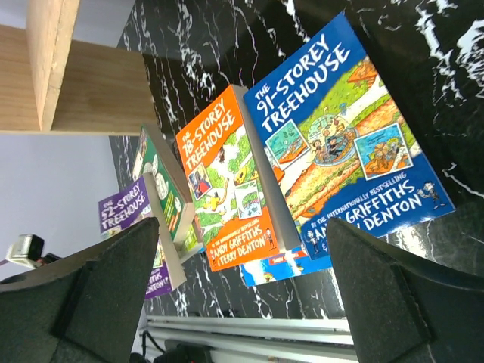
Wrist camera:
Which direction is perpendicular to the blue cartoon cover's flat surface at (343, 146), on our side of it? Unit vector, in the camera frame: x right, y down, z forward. (-0.63, 0.01, -0.78)
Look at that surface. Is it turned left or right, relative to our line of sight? left
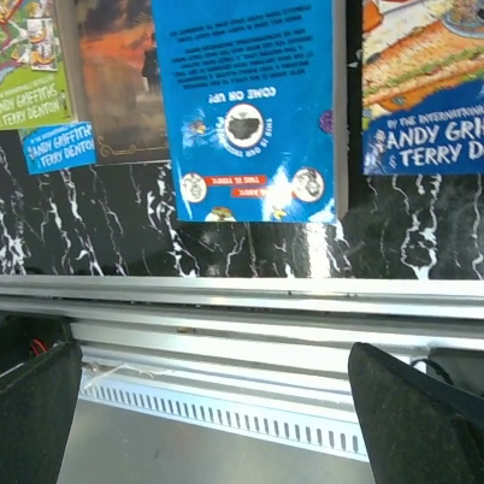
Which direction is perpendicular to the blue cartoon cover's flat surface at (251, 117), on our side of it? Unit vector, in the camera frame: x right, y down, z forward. (-0.42, 0.27, -0.87)
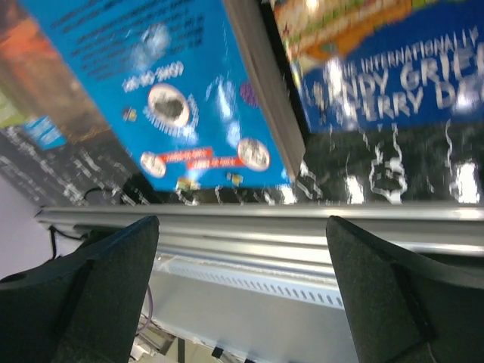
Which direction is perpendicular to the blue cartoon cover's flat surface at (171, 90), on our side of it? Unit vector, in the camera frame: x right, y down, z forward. (-0.38, 0.67, -0.64)
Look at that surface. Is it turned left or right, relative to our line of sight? left
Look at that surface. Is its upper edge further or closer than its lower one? closer
